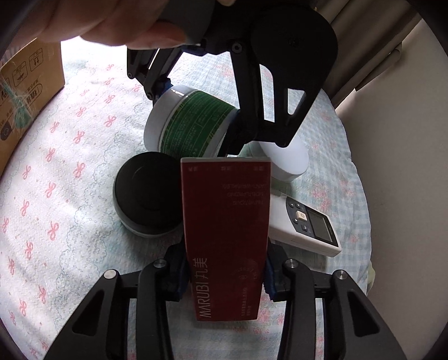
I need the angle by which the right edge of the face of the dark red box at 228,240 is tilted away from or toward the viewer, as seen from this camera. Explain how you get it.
Normal (right, down, forward): (0.02, 0.08, -1.00)
Result: Away by 3 deg.
